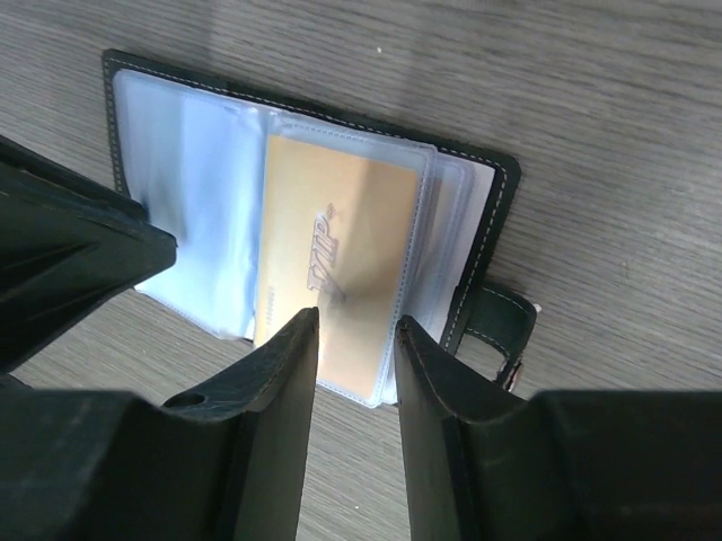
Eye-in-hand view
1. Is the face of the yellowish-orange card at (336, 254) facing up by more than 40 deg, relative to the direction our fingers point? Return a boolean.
false
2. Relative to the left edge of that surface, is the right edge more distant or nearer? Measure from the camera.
nearer
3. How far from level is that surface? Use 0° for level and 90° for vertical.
2 deg
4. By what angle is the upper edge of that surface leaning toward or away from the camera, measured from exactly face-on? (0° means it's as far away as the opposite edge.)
toward the camera by 21 deg
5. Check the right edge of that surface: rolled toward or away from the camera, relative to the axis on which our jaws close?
toward the camera
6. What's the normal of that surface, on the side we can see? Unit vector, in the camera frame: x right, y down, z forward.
[-0.40, 0.35, -0.85]
